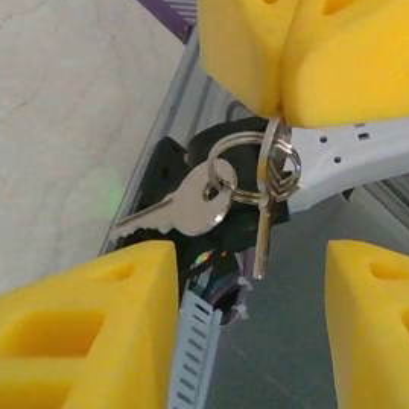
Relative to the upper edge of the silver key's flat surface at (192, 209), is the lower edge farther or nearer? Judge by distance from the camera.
nearer

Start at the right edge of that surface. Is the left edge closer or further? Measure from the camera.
further

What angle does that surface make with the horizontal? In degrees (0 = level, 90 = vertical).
79°

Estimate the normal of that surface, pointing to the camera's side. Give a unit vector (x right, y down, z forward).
x=-0.83, y=-0.11, z=-0.54

